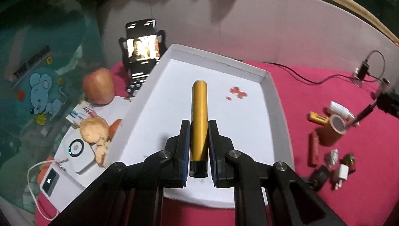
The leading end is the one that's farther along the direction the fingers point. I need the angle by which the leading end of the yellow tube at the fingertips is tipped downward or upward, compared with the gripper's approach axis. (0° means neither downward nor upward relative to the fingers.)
39 degrees upward
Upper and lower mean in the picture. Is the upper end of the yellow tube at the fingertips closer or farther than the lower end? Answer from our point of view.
Farther
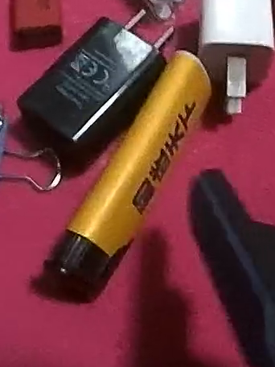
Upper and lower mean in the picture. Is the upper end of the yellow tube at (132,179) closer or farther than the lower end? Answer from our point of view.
Farther
